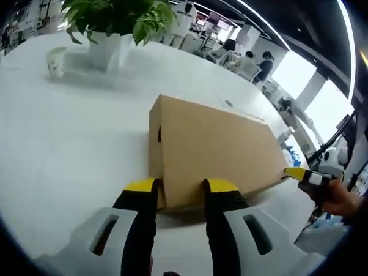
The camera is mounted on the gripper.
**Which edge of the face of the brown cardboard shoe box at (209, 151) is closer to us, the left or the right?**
left

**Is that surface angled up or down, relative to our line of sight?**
up

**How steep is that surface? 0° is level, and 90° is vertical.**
6°

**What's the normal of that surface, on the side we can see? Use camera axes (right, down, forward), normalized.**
(0.41, -0.49, -0.77)

